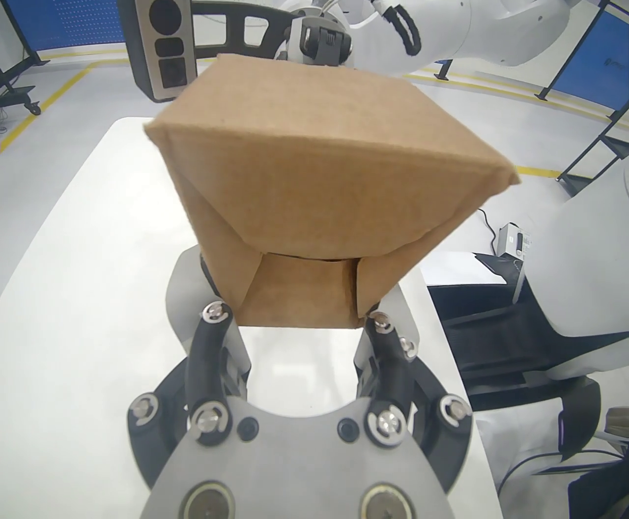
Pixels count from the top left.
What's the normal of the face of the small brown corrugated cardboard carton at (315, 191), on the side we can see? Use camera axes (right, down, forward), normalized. [0.04, 0.79, -0.61]
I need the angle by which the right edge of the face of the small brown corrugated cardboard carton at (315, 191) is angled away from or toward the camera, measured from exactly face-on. 3° away from the camera
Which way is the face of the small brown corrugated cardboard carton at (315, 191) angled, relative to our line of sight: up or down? down
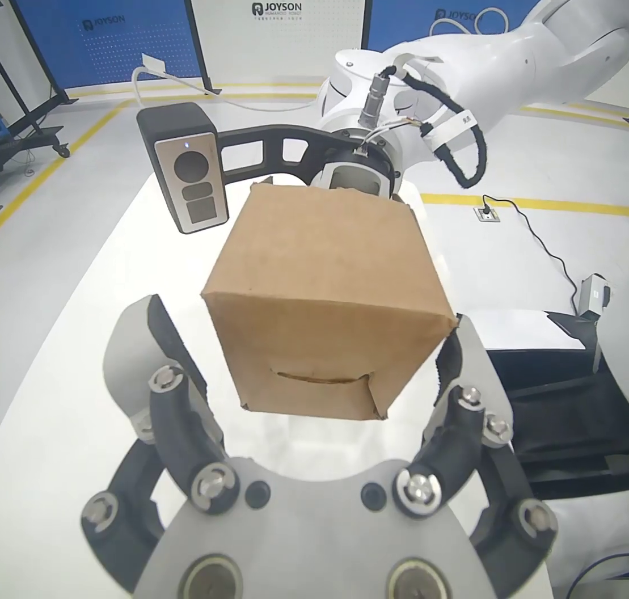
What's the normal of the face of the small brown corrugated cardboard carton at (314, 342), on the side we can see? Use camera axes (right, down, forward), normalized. [-0.04, 0.64, -0.77]
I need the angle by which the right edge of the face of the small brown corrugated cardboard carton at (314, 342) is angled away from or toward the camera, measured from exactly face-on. 4° toward the camera
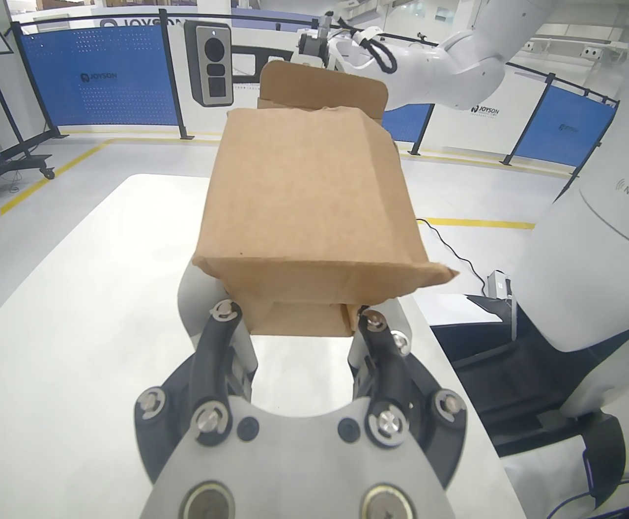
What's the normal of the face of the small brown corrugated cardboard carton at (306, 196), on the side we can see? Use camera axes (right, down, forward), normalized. [0.07, -0.49, -0.87]
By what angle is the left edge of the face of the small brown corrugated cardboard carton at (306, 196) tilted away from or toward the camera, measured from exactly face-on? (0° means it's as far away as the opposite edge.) 3° toward the camera
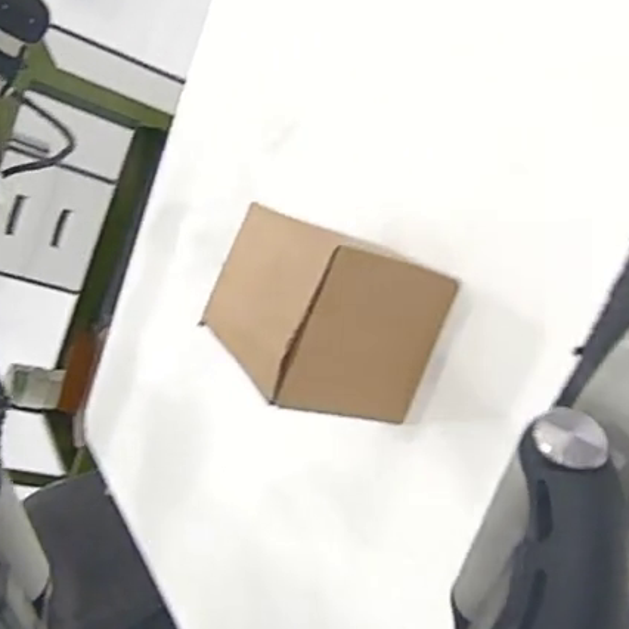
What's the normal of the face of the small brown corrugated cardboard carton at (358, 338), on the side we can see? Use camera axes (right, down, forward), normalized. [0.49, 0.35, -0.80]
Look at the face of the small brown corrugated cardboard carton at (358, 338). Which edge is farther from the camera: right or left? the right edge
